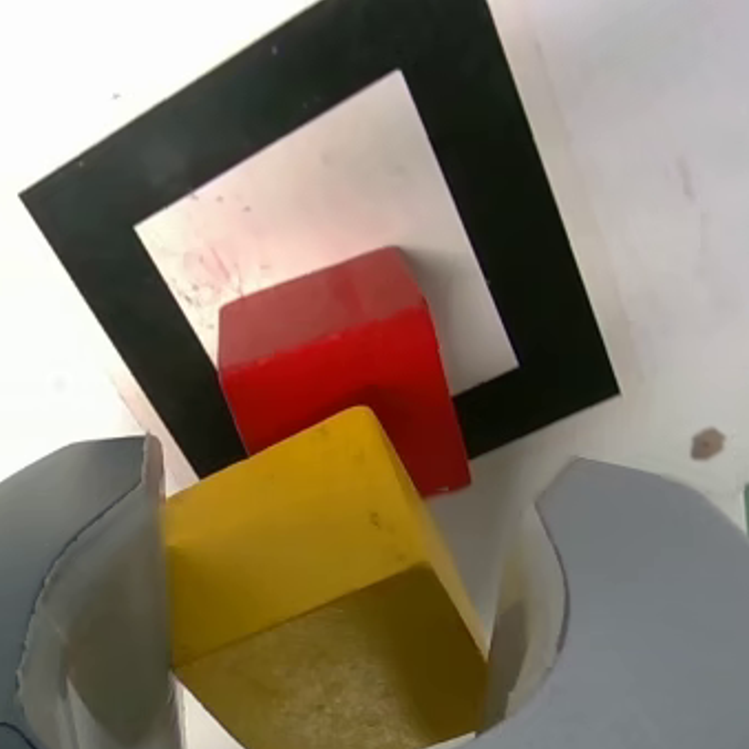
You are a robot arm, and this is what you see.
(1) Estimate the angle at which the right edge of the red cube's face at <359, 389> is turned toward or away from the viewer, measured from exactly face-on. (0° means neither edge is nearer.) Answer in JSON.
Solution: {"direction": "away", "degrees": 5}
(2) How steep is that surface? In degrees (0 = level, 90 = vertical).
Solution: 3 deg.
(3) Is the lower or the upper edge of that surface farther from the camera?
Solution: The lower edge.
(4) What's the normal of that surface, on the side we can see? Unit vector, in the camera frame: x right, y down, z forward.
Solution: x=0.10, y=0.35, z=-0.93
